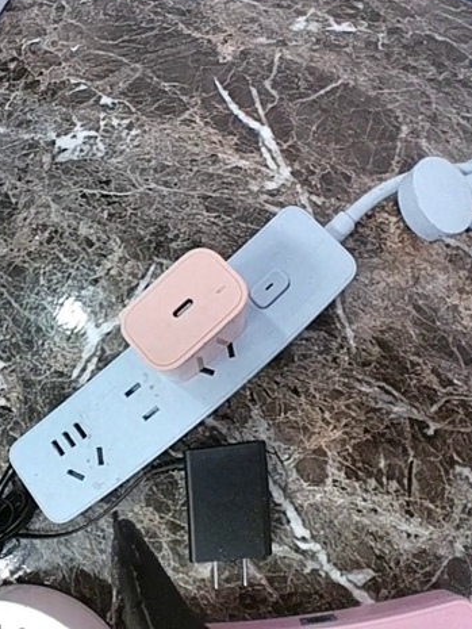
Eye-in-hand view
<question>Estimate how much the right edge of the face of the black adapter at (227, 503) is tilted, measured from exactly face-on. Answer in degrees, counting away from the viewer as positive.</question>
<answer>1</answer>
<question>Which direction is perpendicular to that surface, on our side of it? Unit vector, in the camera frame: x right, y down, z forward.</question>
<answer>(0.03, -0.20, -0.98)</answer>
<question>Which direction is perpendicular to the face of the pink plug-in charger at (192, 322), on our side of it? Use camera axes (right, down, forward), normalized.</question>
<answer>(0.00, -0.23, -0.97)</answer>
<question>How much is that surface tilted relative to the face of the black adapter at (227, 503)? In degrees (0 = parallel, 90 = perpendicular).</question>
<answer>3°</answer>
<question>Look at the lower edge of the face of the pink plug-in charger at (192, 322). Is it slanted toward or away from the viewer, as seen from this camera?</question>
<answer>toward</answer>
